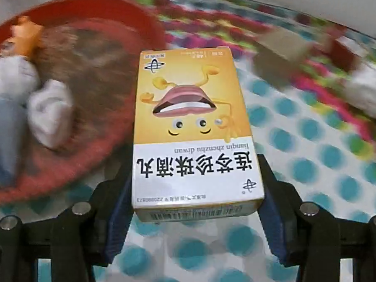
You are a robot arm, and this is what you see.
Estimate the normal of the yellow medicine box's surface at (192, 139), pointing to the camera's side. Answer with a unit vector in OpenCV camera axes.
(-0.03, -0.47, -0.88)

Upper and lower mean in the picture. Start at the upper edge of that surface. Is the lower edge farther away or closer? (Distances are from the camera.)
Closer.

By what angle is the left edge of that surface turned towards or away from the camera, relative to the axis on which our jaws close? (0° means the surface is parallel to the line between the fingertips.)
Away by 1°.

